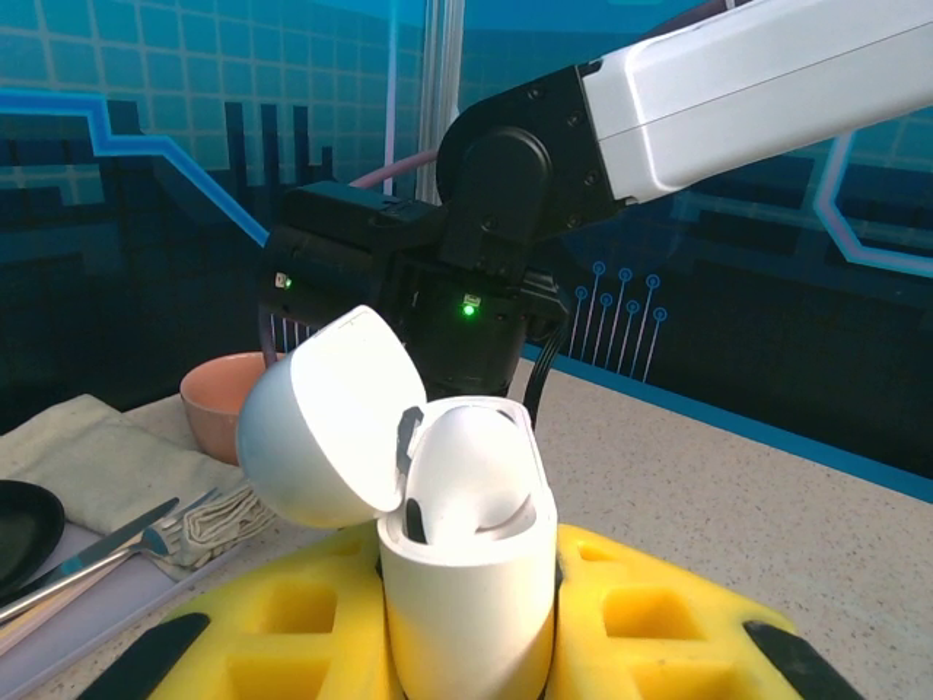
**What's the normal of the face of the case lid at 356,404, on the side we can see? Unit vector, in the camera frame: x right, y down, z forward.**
(0.87, -0.46, -0.19)

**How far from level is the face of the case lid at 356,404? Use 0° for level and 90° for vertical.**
55°

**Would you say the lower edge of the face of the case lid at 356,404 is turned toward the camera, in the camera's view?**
Yes

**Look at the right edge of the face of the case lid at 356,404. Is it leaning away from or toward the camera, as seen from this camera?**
Away from the camera

